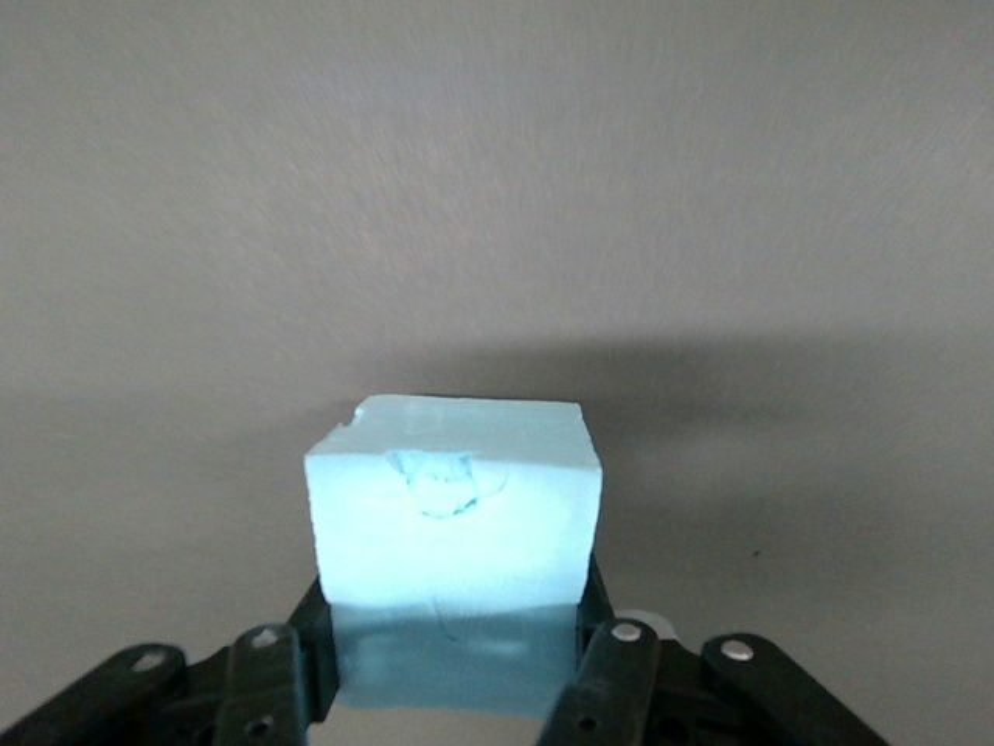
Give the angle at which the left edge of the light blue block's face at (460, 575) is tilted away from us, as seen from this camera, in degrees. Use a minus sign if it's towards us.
5
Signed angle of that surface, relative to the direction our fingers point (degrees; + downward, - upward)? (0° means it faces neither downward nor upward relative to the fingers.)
10
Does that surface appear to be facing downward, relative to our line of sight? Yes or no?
Yes.
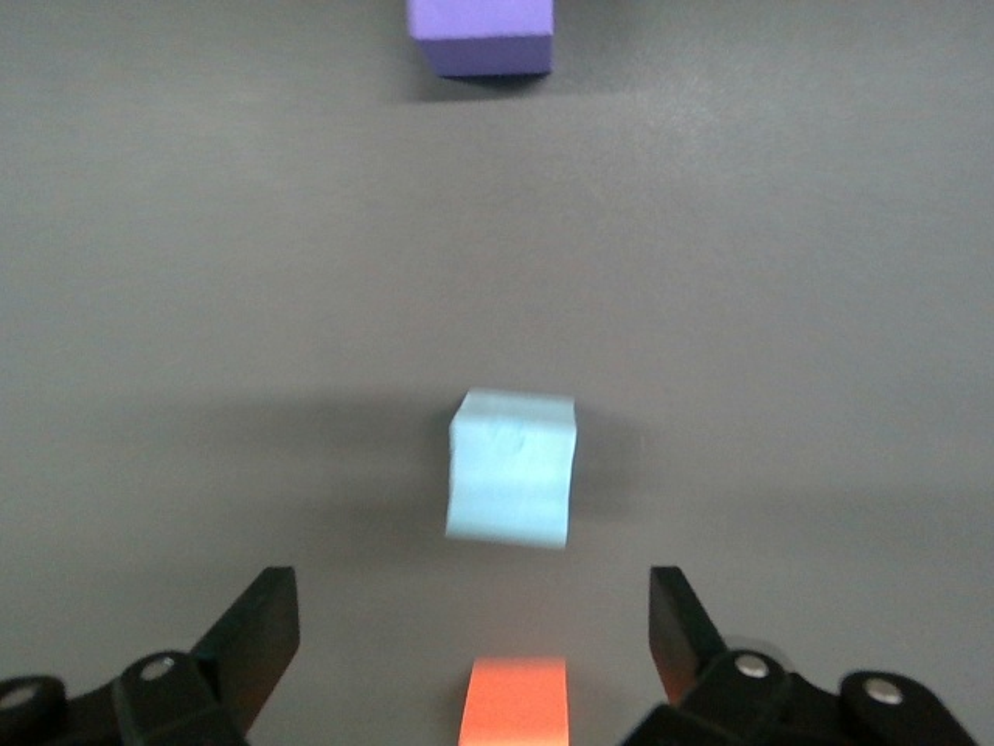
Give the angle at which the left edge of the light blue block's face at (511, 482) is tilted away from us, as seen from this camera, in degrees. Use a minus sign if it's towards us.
3
